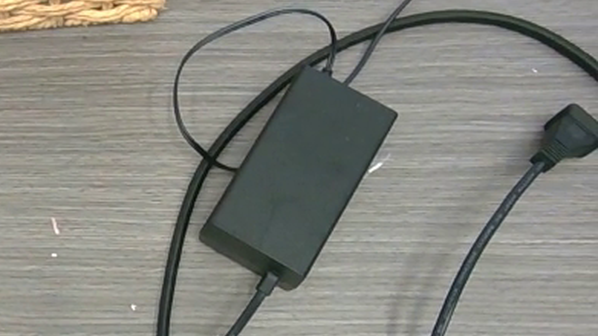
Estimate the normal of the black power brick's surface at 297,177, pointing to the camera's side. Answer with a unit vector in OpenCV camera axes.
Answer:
[0.23, -0.39, -0.89]
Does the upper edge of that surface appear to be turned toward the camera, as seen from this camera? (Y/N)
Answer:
N
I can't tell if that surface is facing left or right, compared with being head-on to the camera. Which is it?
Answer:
Right.
